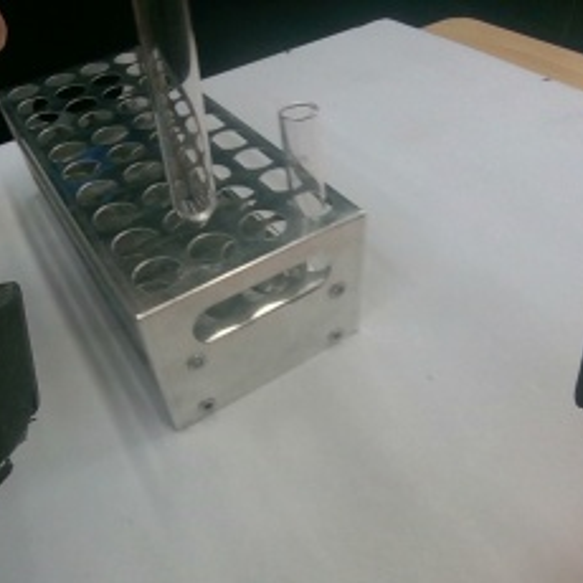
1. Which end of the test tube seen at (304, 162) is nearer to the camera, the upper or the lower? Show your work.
Ends: lower (312, 219); upper (295, 103)
Axis, upper to lower (right, down, forward): x=0.14, y=0.72, z=0.68
Result: upper
